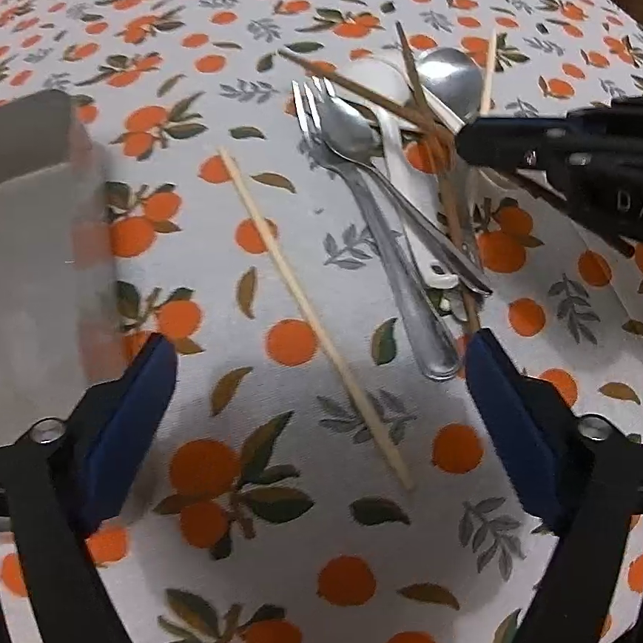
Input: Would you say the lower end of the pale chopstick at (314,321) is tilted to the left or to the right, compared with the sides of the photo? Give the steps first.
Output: Ends: lower (413,488); upper (220,148)
Result: right
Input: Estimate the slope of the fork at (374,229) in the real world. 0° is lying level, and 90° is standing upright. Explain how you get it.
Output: Ends: upper (288,84); lower (456,374)
Axis, lower to upper (right, down, forward): x=-0.39, y=-0.85, z=0.35
Up: x=0.01, y=-0.40, z=-0.92
Result: 1 degree
